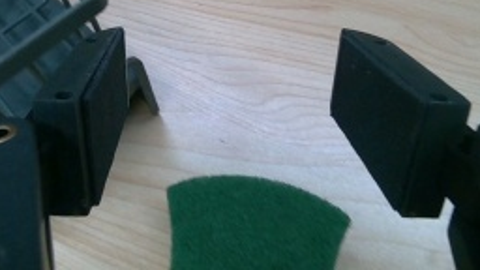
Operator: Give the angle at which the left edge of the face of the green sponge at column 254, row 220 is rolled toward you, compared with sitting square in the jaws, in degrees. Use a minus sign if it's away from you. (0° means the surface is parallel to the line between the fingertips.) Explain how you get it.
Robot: Normal (right, down, forward): [-0.02, -0.37, -0.93]
Line between the fingertips: [0.99, -0.01, 0.11]
Result: -7
